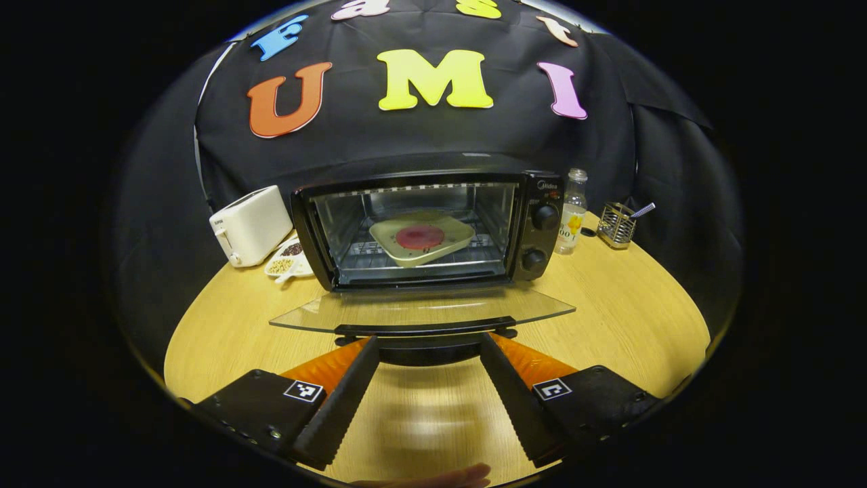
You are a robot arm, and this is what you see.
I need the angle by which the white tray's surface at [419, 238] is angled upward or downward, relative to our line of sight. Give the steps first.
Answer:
Normal (right, down, forward): x=-0.05, y=-0.81, z=-0.59
Result: 56 degrees upward
